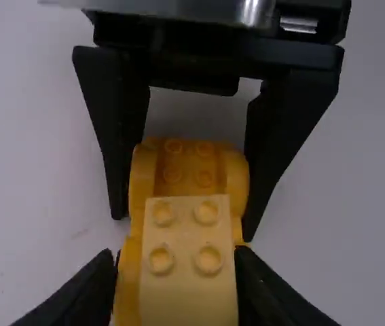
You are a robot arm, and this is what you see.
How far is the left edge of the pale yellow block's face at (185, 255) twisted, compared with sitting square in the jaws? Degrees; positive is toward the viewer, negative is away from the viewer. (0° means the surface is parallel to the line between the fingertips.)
0
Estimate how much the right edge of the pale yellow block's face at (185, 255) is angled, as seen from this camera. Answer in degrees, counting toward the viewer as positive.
-2
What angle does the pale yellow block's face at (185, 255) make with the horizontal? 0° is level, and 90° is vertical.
4°
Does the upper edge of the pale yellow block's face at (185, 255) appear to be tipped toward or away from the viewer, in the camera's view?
Away
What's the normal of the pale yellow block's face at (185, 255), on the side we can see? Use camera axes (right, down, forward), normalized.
[0.05, -0.53, -0.85]
